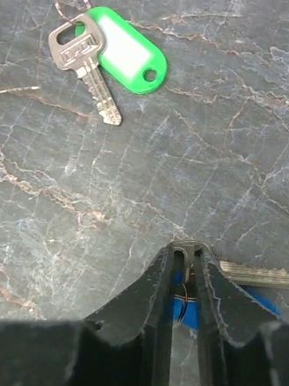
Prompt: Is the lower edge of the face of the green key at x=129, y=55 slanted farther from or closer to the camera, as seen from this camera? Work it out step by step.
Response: Normal (right, down, forward): (-0.22, -0.09, -0.97)
Result: Closer

